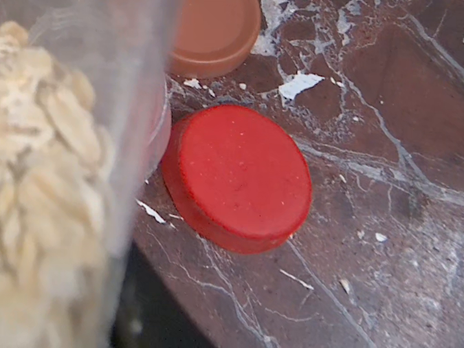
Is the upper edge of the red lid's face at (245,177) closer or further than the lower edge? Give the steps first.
Normal (right, down, forward): x=0.25, y=-0.14, z=-0.96
Result: further

